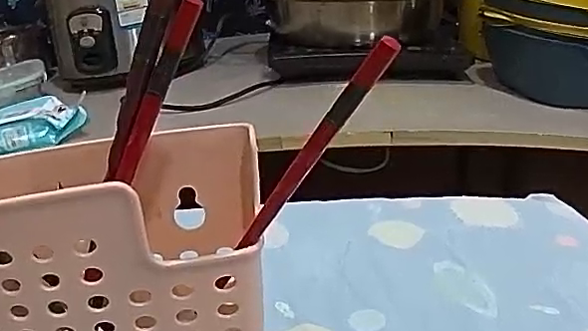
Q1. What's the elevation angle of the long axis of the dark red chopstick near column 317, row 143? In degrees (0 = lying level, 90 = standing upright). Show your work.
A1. Ends: upper column 395, row 38; lower column 241, row 250
Axis, lower to upper (right, down, forward): x=0.47, y=-0.67, z=-0.57
Up: x=-0.05, y=-0.93, z=-0.37
Result: 54 degrees.

